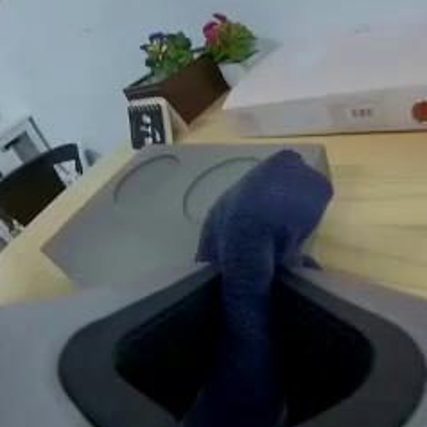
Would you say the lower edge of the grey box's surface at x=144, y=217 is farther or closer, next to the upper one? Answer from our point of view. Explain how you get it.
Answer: Normal (right, down, forward): [-0.39, -0.65, -0.65]
Result: Closer.
